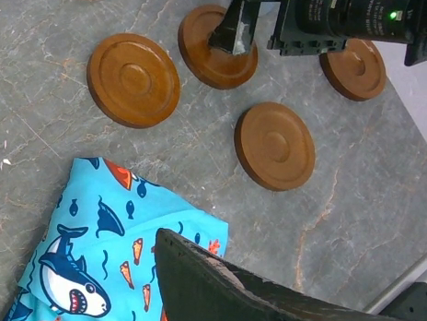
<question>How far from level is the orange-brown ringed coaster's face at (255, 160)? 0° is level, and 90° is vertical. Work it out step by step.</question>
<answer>Normal (right, down, forward): [0.62, -0.26, -0.74]
Up: [0.63, -0.27, -0.73]
Result: 1 degree.</answer>
